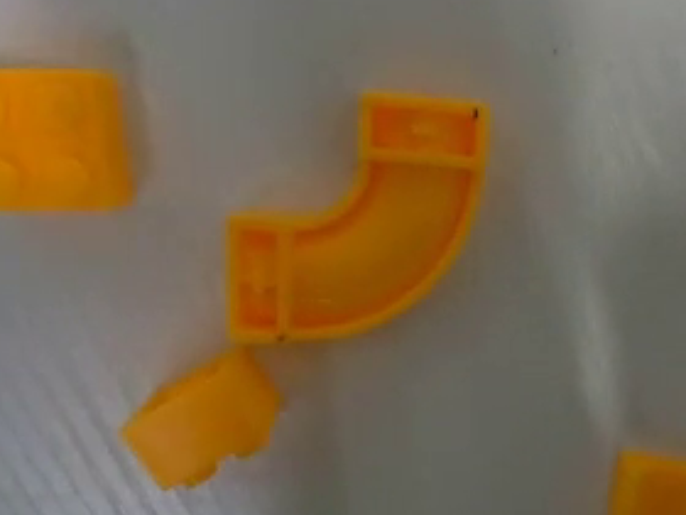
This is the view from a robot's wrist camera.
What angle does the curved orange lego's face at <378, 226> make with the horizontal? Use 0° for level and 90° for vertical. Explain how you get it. Normal (right, down, forward): (-0.06, 0.16, -0.98)
Up: (-0.07, 0.13, -0.99)
Result: 2 deg
